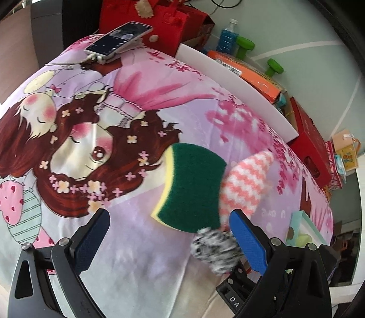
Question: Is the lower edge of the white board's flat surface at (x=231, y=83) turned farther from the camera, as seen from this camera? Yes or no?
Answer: Yes

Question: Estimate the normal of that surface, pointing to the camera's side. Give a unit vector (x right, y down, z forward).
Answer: [-0.33, 0.64, -0.69]

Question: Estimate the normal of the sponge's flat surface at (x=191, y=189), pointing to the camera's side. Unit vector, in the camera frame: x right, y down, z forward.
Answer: [0.35, -0.38, -0.86]

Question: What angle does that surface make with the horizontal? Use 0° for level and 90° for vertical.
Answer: 1°

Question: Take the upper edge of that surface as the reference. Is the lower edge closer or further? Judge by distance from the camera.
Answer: Closer

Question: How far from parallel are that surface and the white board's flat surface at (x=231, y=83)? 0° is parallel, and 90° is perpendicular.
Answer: 76°

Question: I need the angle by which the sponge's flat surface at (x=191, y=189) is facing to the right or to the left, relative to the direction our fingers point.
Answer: To the right by 18°

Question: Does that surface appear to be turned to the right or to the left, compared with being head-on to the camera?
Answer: To the right

